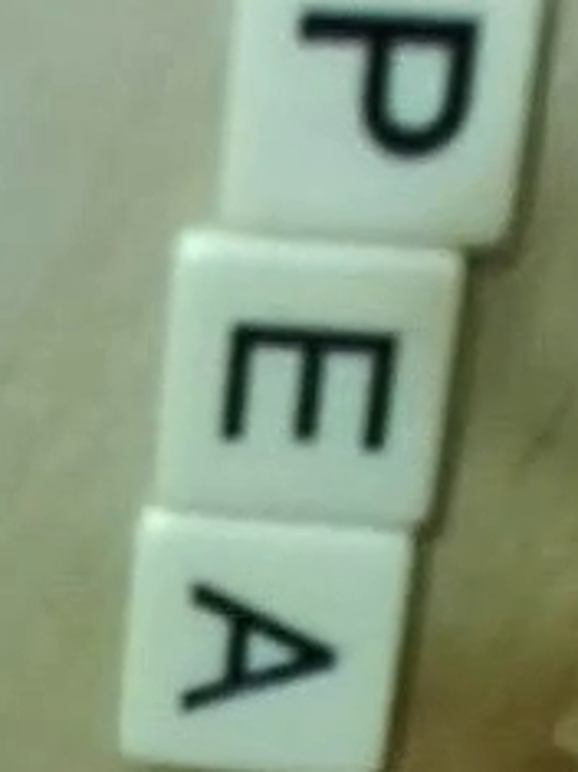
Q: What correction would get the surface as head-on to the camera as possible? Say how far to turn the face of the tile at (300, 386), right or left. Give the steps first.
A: Normal (right, down, forward): [0.01, 0.21, -0.98]
Result: Turn it left by 1°.
